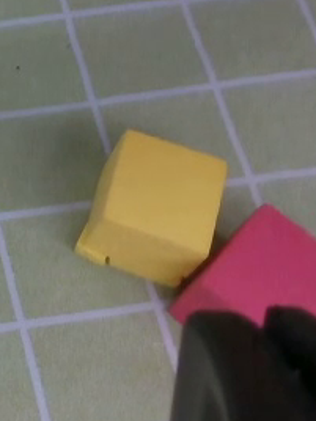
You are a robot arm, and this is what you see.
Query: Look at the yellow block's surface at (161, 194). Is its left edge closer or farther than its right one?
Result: closer
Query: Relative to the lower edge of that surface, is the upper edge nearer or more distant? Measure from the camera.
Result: more distant
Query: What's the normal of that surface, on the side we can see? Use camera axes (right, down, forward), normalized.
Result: (0.28, -0.38, -0.88)
